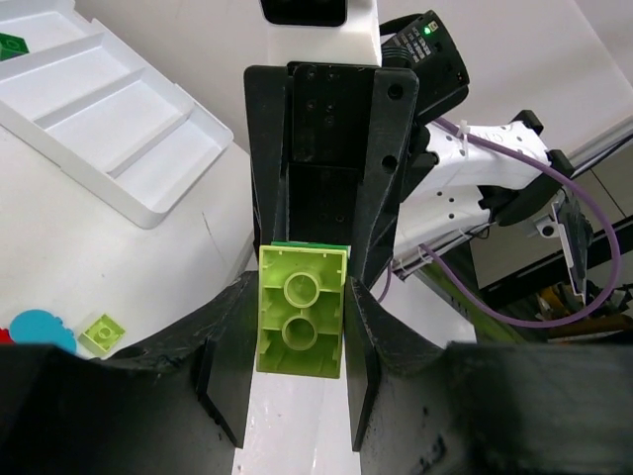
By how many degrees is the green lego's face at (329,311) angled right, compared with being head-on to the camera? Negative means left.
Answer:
-1
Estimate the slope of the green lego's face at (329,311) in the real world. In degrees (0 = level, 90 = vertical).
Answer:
58°
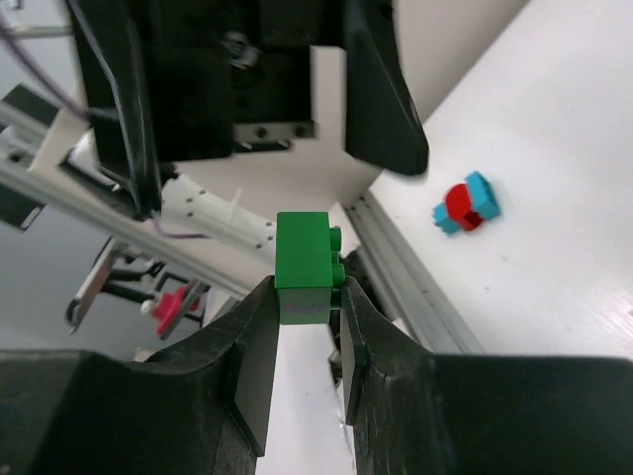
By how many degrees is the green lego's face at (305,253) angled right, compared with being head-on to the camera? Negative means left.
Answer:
-2
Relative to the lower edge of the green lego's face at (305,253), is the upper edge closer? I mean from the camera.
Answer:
no
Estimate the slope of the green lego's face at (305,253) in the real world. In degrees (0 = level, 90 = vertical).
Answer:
53°
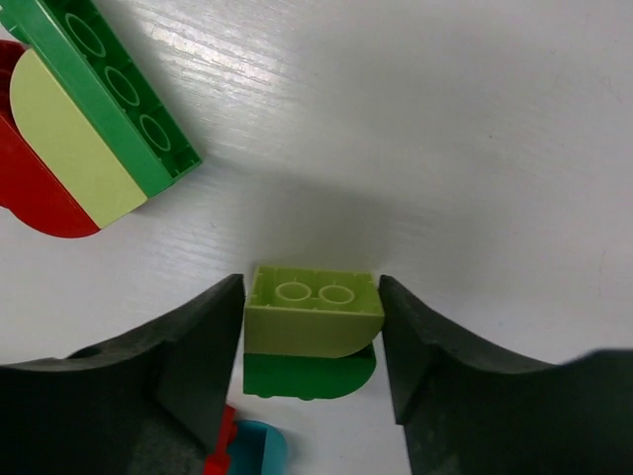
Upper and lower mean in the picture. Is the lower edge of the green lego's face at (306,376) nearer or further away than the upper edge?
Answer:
further away
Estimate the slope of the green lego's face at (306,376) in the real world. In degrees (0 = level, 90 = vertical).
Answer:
3°
